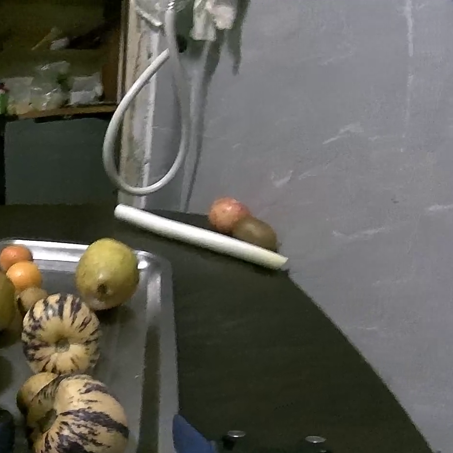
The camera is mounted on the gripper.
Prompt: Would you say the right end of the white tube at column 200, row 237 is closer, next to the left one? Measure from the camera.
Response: Yep.

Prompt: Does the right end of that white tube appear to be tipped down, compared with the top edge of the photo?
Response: Yep.

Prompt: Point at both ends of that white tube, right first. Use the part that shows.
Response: column 285, row 266 and column 114, row 212

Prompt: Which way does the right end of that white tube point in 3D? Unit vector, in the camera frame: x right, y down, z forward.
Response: x=0.94, y=0.27, z=-0.19

